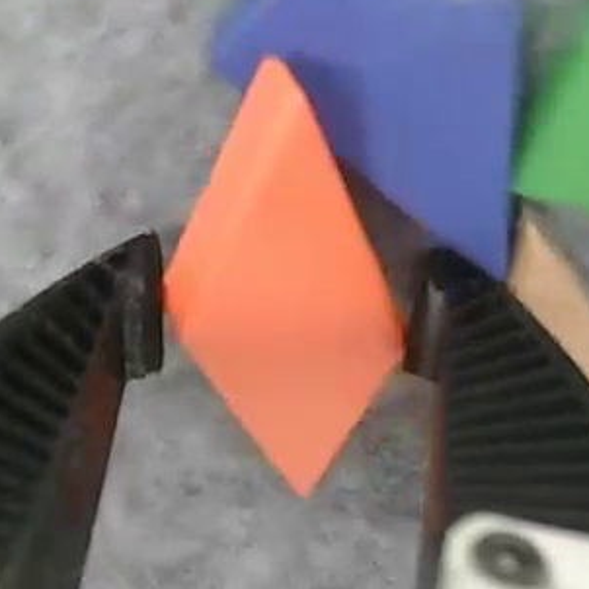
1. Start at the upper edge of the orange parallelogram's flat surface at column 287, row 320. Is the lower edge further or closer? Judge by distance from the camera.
further
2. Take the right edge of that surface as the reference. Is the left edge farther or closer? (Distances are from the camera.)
closer
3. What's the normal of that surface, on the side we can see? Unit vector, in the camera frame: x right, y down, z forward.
x=0.14, y=0.58, z=-0.80
